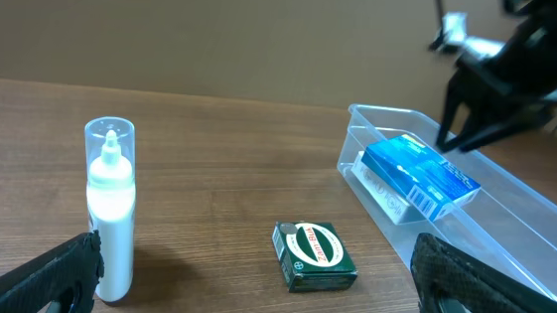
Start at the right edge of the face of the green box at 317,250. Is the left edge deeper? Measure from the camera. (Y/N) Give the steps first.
Normal (right, down, forward): x=0.22, y=-0.83, z=-0.52
Result: N

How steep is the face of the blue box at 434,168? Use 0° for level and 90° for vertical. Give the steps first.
Normal (right, down, forward): x=0.27, y=-0.80, z=-0.54
Up: x=0.22, y=-0.83, z=-0.52
Result: 3 degrees

